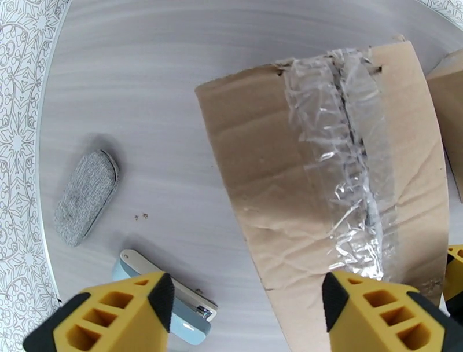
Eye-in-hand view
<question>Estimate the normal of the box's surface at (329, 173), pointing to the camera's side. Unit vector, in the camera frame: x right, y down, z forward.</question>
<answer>[-0.03, 0.19, -0.98]</answer>
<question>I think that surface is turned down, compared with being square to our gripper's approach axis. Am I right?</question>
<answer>no</answer>
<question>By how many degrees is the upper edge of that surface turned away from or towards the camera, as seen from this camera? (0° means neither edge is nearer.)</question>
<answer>towards by 11 deg</answer>
